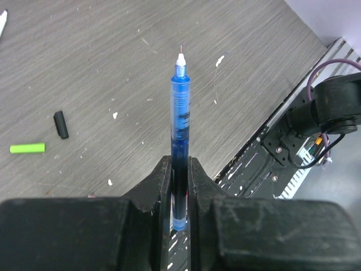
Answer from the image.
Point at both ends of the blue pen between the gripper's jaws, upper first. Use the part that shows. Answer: (180, 45) and (178, 230)
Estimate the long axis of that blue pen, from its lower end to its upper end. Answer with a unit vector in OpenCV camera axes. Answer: (0.01, -0.85, -0.53)
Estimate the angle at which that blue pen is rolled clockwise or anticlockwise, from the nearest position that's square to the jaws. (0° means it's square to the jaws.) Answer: 0°
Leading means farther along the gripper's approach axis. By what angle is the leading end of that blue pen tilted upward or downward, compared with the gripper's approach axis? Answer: upward by 71°
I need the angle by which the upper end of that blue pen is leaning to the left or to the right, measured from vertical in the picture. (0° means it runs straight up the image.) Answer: to the right by 1°
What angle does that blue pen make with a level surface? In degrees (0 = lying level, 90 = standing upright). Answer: 44°
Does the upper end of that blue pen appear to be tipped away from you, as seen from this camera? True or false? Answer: false
